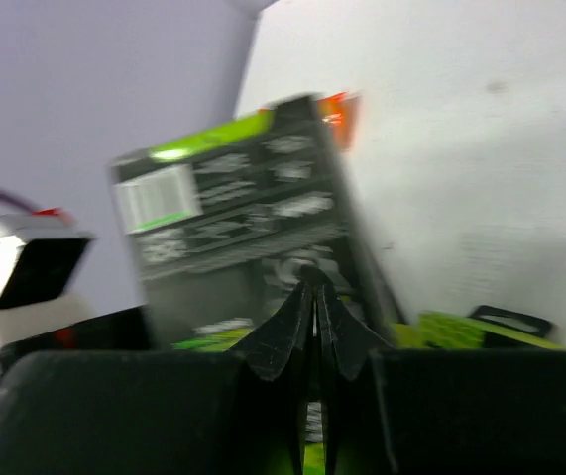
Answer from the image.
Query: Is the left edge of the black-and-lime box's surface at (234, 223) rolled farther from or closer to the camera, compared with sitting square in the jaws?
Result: Farther.
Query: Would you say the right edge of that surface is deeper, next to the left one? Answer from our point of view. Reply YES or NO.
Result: NO
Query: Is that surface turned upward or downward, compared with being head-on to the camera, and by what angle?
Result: Up by 3°.
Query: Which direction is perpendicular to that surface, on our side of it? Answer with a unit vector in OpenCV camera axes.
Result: [-0.26, -0.01, -0.97]
